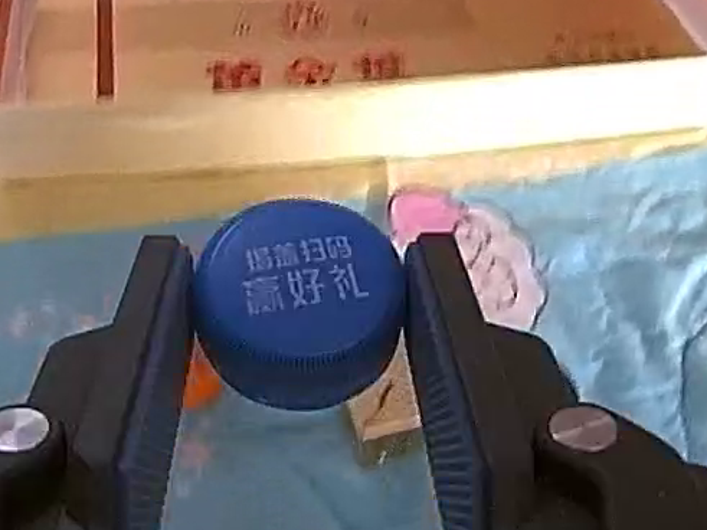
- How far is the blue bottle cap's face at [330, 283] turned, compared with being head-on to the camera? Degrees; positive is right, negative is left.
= 4
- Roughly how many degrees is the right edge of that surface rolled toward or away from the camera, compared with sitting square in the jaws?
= away from the camera by 2 degrees
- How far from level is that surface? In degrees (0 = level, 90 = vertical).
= 5 degrees
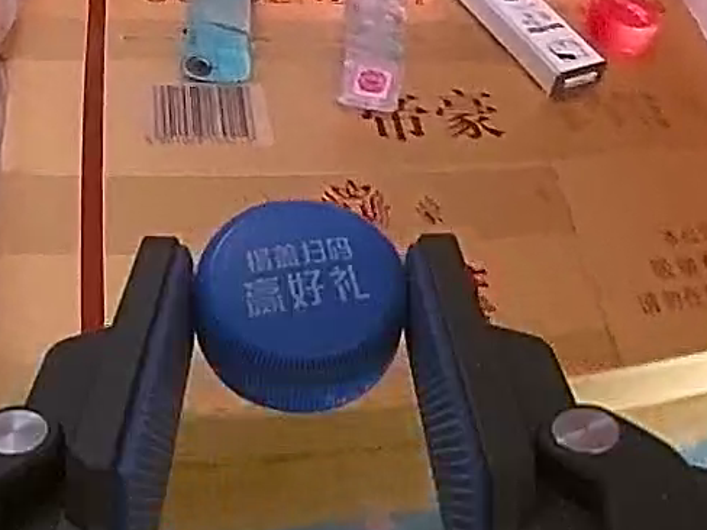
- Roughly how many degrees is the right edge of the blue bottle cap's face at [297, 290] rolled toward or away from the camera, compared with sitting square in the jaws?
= away from the camera by 3 degrees
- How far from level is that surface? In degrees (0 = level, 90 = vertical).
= 9 degrees
